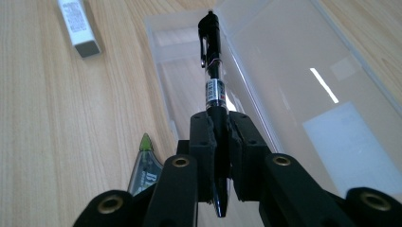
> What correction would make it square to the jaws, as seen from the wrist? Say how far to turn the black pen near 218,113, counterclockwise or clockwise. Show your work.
Ends: upper 207,11; lower 228,216
Axis, lower to upper (right, down, forward): (-0.05, -0.90, 0.42)
Fingers: (-0.01, -0.31, 0.95)
Result: turn it clockwise by 4°
